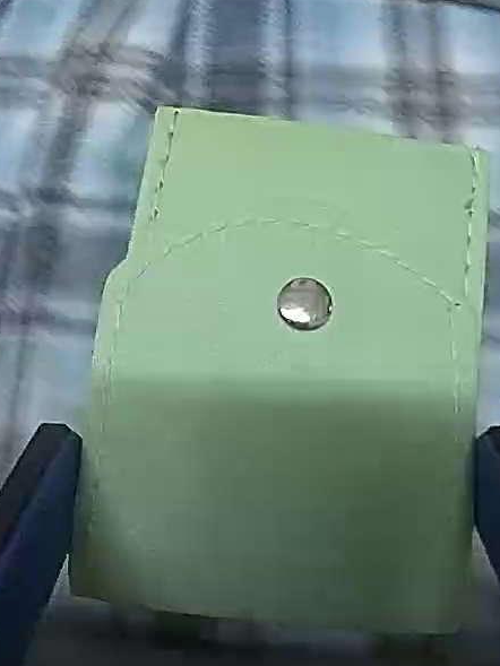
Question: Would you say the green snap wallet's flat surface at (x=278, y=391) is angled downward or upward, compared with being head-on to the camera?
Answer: Upward

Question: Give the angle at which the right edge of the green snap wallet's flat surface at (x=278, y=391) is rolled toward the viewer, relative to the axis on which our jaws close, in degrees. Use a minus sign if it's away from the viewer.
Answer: -1

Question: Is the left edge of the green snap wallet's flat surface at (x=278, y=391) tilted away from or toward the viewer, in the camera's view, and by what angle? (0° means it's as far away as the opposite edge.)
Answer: Toward the viewer by 2°

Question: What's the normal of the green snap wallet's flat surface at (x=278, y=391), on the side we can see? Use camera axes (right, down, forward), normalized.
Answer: x=0.00, y=-0.26, z=-0.97

